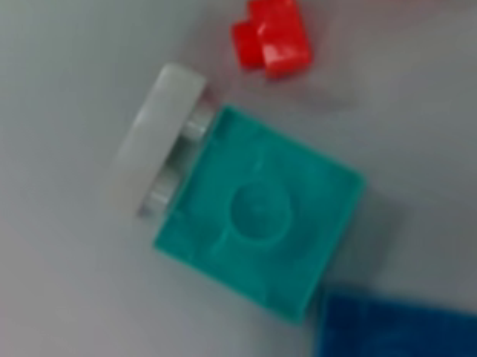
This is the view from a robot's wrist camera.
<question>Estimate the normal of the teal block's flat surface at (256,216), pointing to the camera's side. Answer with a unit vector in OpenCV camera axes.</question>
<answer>[0.03, 0.00, -1.00]</answer>
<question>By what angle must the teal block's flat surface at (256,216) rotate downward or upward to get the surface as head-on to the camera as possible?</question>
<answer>turn it up by 2 degrees</answer>
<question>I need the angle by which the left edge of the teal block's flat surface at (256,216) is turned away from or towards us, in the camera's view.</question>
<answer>towards by 3 degrees</answer>
